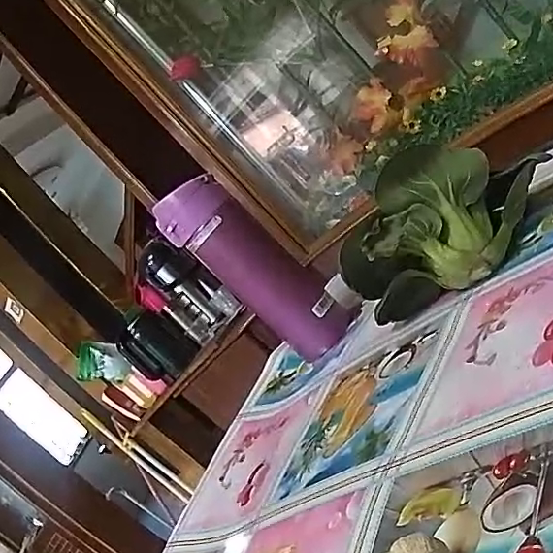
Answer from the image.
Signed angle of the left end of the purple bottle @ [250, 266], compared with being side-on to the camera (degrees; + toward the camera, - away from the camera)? 3
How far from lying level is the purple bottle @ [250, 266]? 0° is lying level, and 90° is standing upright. 88°
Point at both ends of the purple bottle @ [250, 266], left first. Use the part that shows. [168, 188] and [334, 344]
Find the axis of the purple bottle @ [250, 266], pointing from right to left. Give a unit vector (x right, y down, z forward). [-0.73, -0.68, -0.09]
